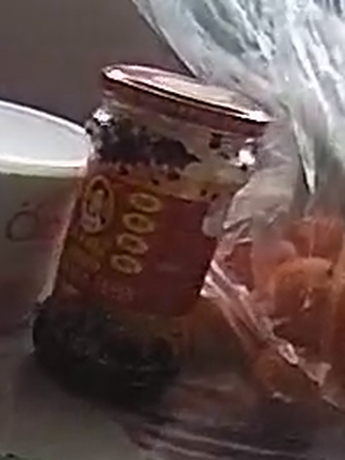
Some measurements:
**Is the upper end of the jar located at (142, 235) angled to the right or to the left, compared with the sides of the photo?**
Right

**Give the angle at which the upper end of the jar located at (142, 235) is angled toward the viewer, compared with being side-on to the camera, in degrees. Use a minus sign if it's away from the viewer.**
17

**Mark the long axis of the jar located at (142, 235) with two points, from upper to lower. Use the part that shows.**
(196, 80) and (88, 393)

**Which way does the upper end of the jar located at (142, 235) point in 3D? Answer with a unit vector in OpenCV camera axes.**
[0.32, -0.91, -0.27]

